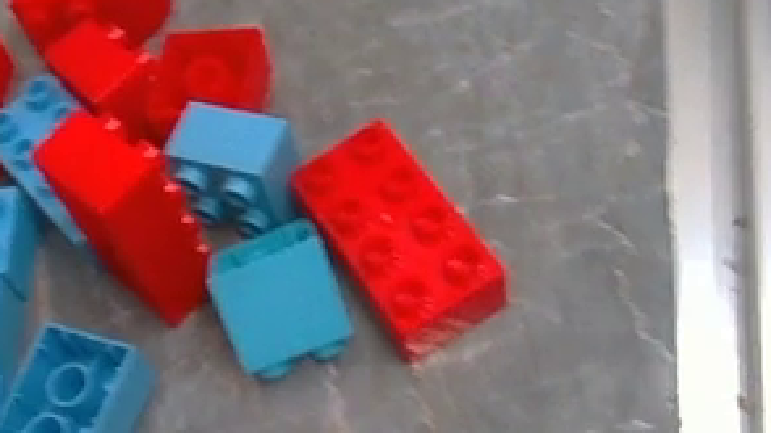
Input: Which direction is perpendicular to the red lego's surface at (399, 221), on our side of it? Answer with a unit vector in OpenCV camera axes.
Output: (-0.10, -0.55, -0.83)
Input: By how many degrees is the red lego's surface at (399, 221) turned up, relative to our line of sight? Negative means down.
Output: 33
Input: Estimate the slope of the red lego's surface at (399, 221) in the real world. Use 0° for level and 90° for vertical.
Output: 2°.
